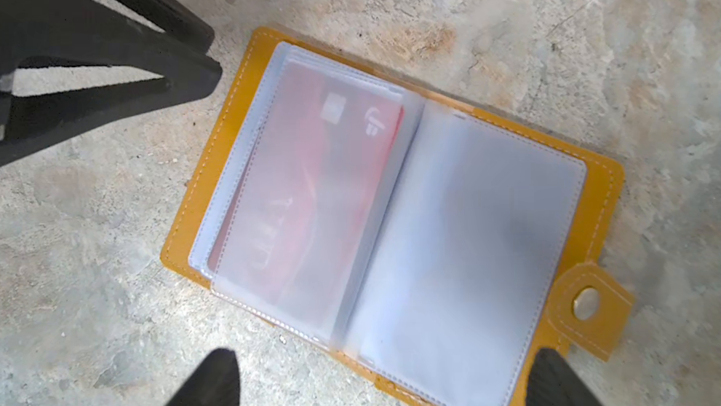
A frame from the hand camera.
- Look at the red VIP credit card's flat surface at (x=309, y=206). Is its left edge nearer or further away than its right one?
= Further away.
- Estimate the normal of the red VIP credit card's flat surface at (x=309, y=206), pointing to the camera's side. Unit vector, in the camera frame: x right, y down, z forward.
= (-0.22, -0.04, -0.98)
